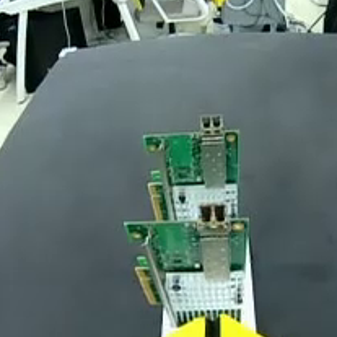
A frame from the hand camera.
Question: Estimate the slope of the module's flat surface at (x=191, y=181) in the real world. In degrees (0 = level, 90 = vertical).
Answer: 79°

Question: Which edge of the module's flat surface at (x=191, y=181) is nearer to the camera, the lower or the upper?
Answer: upper

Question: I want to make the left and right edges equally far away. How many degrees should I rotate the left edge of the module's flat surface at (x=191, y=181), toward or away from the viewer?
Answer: turn it toward the viewer by 13°

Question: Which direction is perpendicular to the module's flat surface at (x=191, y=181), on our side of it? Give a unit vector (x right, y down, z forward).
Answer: x=-0.24, y=0.52, z=-0.82

